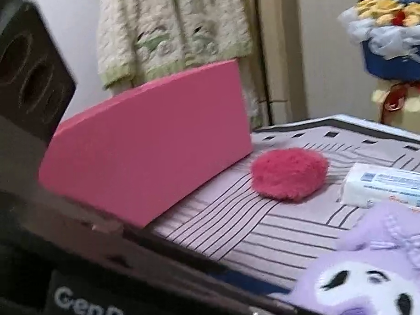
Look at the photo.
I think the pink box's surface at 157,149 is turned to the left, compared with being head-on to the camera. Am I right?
No
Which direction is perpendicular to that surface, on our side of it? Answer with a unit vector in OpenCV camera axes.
(0.68, 0.02, -0.73)
